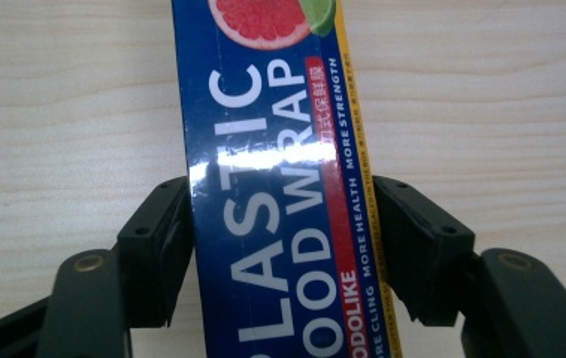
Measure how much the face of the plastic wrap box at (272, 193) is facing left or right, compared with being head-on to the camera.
7° right.

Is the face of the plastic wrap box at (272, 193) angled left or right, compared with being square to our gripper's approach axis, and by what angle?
3° right.

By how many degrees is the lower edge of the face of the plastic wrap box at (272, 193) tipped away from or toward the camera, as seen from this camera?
6° toward.

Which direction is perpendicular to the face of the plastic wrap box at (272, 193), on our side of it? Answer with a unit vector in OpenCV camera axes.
(0.15, -0.14, -0.98)

